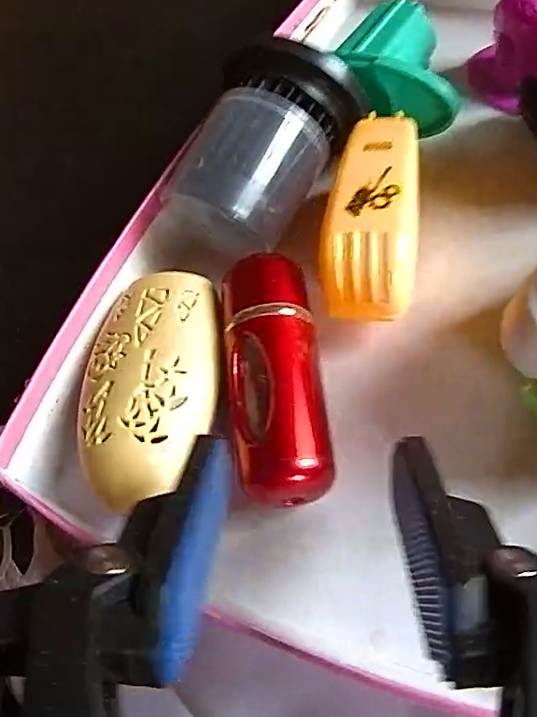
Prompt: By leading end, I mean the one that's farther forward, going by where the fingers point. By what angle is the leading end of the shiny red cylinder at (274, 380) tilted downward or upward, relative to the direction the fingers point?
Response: 44° up

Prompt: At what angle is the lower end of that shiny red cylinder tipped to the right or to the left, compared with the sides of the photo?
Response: 6° right

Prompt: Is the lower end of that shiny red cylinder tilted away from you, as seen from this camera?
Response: nope

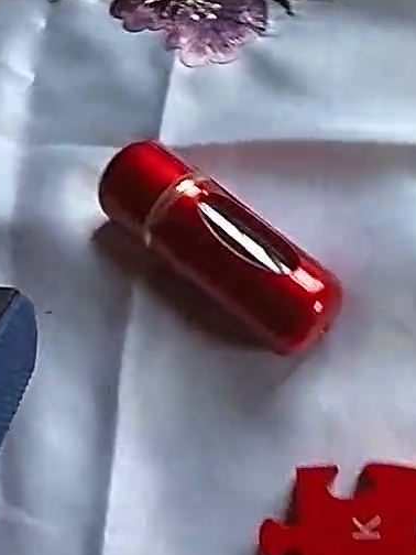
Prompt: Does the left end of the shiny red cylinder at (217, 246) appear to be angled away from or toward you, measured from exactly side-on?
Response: away

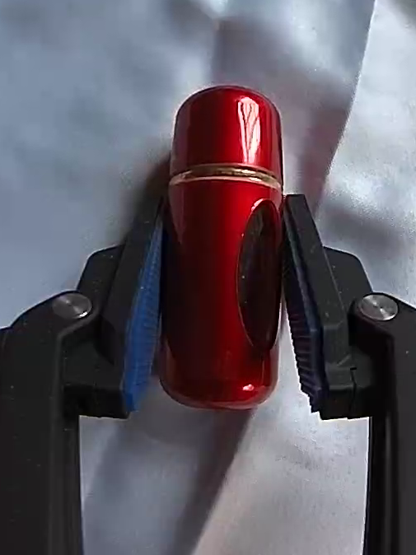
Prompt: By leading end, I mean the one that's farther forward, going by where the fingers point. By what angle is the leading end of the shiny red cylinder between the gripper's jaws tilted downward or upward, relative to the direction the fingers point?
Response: 51° up

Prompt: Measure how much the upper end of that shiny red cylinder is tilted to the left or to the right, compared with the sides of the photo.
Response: 3° right

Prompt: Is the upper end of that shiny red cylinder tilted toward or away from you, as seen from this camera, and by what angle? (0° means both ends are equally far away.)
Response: 5° away

